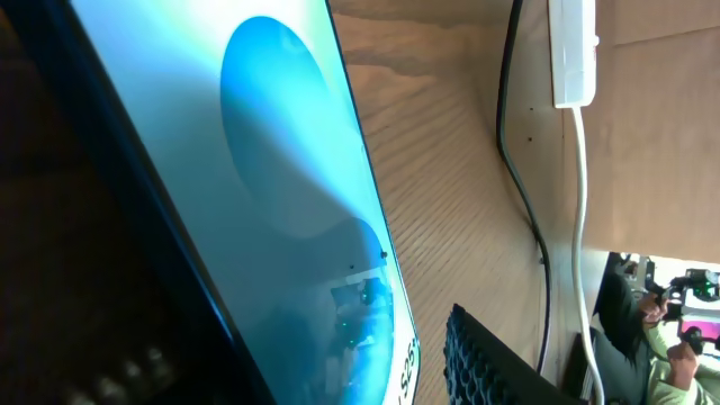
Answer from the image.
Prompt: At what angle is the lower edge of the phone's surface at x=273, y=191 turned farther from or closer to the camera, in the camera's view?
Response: closer by 6°

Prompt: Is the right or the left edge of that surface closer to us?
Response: left

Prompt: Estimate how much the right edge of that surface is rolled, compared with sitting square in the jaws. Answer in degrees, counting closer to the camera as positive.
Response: -55

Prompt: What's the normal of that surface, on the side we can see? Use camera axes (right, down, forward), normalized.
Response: (0.81, -0.05, -0.58)

